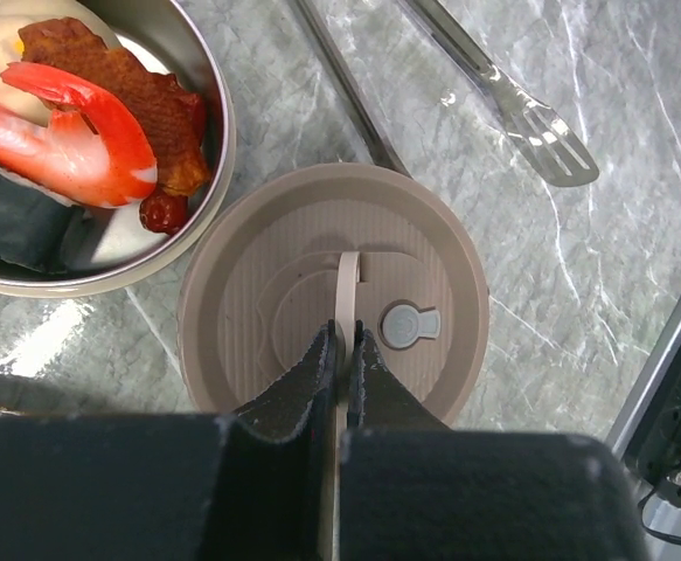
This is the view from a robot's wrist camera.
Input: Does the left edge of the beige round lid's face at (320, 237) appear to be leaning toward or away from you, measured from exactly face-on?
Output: Toward me
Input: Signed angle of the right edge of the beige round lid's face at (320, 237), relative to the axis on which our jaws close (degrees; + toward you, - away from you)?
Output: -17
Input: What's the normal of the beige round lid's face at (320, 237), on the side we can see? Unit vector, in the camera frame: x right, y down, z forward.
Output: (0.22, -0.04, -0.98)
